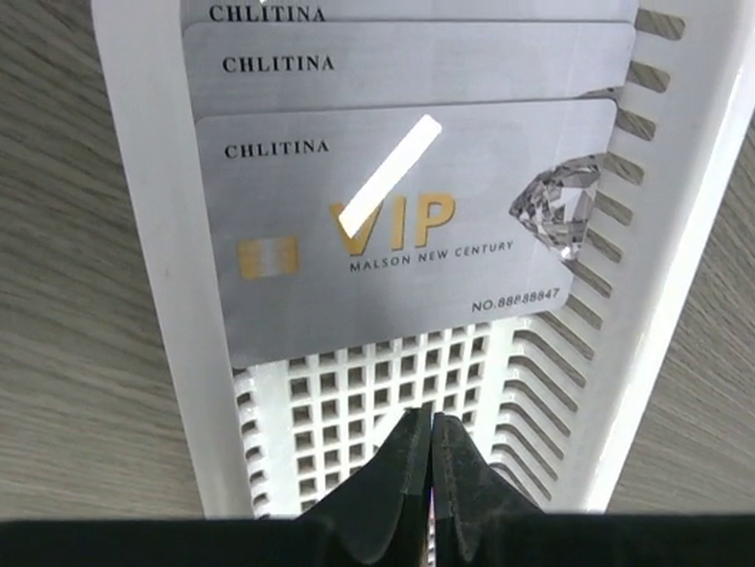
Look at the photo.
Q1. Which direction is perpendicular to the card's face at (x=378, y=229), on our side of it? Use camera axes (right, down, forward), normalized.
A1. x=0.31, y=0.53, z=-0.79

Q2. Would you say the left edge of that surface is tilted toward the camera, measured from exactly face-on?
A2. yes

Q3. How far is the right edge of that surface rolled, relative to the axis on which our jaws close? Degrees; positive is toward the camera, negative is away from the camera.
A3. -23

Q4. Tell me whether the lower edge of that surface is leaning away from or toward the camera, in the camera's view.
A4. away from the camera

